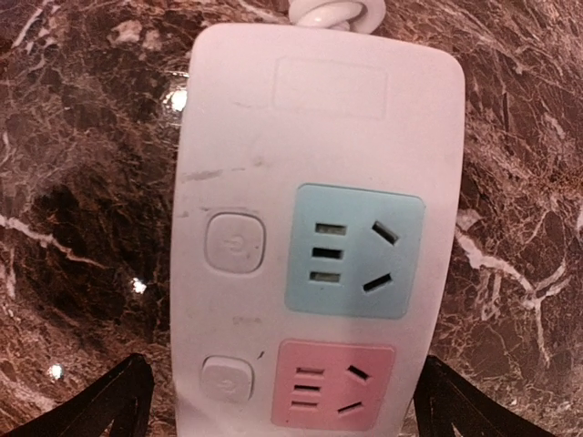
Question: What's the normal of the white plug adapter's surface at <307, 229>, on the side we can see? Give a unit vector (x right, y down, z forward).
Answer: (-0.02, 0.10, -0.99)

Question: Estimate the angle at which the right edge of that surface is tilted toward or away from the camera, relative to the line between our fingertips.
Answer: Toward by 2 degrees.

